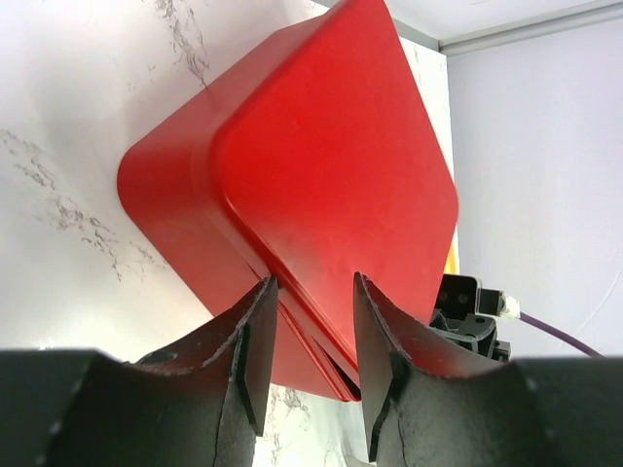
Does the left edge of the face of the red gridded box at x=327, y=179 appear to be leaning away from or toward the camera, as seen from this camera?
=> Toward the camera
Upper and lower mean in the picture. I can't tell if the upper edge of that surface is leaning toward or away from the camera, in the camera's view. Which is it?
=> Away from the camera
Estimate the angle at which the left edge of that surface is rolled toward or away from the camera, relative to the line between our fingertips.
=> Toward the camera by 54°
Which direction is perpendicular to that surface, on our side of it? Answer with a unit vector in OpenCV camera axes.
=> [0.79, -0.07, -0.60]
